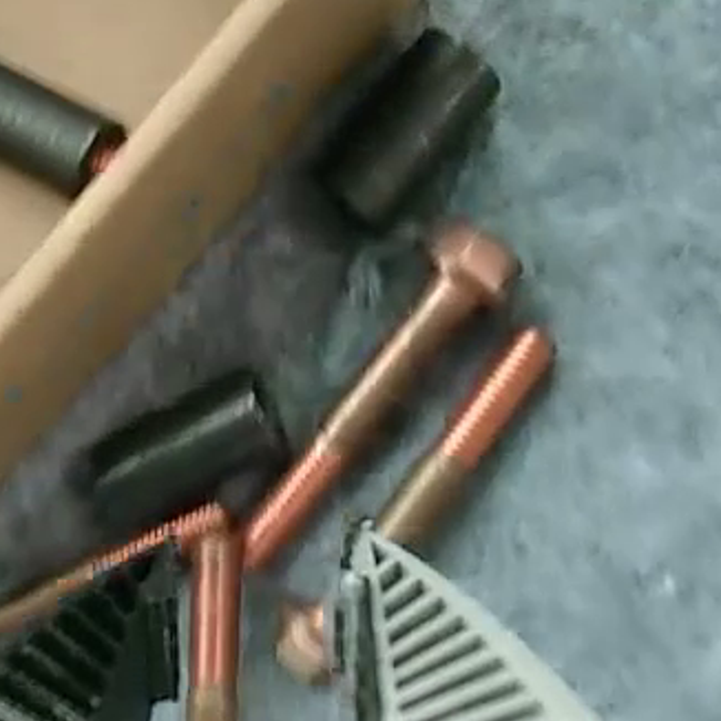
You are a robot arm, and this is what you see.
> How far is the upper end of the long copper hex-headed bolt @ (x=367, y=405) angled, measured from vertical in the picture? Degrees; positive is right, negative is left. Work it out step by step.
Ends: upper (x=496, y=239); lower (x=243, y=564)
Result: 38
